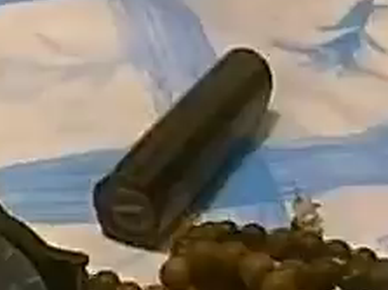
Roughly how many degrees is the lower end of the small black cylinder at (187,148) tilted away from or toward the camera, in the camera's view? 43 deg toward
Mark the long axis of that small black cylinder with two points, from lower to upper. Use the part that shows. (111,237) and (263,59)
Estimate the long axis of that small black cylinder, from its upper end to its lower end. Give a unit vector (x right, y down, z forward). [-0.47, 0.55, -0.69]
